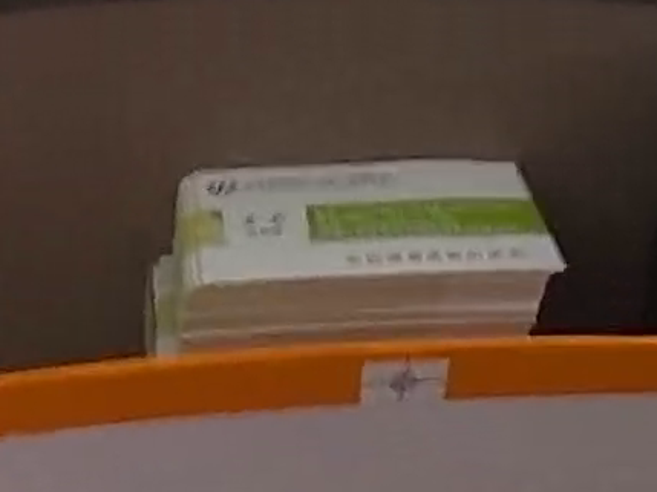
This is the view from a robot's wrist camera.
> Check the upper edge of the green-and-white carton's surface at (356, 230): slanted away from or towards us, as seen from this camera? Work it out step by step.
Normal (right, down, forward): [0.03, -0.80, -0.59]
Result: away
